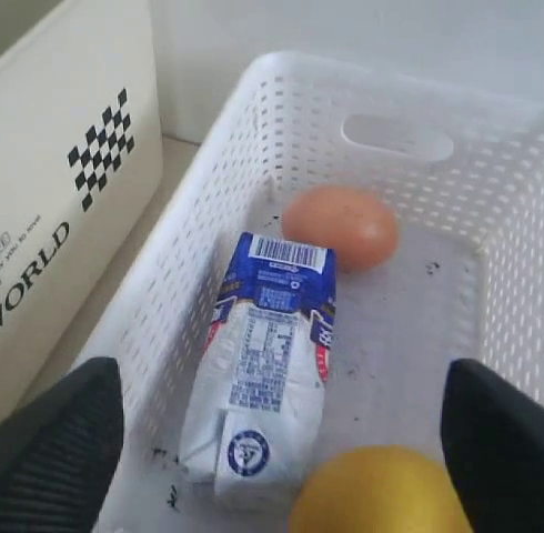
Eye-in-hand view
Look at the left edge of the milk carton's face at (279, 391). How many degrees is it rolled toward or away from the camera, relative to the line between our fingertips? 7° toward the camera
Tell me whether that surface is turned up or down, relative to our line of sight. Up
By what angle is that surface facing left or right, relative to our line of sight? 9° right
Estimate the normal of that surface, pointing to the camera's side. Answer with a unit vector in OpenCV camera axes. x=0.13, y=-0.50, z=-0.85
